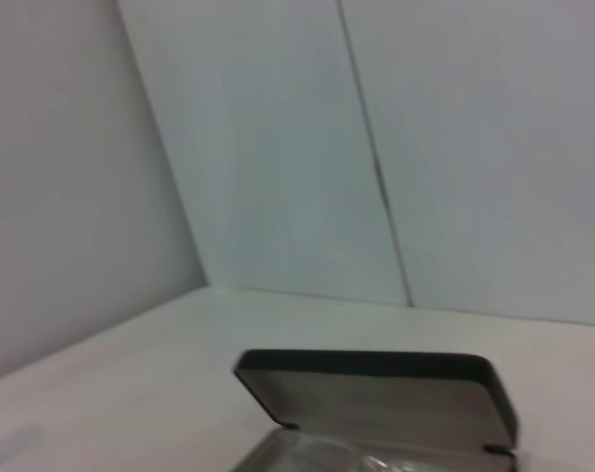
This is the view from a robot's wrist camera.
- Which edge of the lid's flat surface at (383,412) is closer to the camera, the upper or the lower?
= upper
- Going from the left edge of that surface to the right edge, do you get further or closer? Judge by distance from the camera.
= closer
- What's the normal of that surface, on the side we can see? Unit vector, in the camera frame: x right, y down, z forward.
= [-0.36, 0.70, -0.62]
